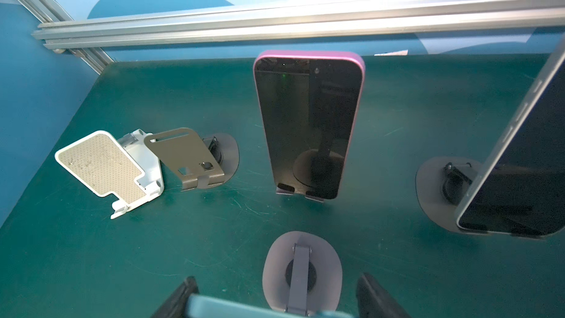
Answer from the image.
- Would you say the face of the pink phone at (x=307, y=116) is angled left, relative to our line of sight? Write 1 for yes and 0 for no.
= 1
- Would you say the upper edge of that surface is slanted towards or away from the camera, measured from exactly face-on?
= Towards.
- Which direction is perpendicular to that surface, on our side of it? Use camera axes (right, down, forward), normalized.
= x=-0.25, y=0.75, z=-0.61
